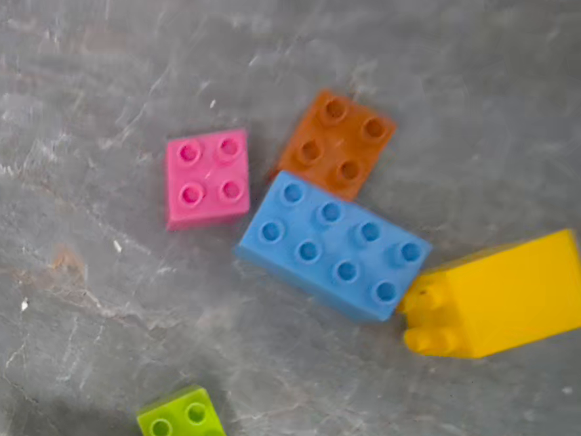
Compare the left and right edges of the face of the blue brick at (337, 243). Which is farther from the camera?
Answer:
right
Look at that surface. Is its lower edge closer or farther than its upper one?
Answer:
closer
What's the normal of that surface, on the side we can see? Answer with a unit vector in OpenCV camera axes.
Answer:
[0.32, -0.20, -0.93]
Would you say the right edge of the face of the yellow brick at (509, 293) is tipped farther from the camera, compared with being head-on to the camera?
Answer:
yes
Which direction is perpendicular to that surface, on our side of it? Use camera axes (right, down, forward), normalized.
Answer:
[0.32, -0.21, -0.92]
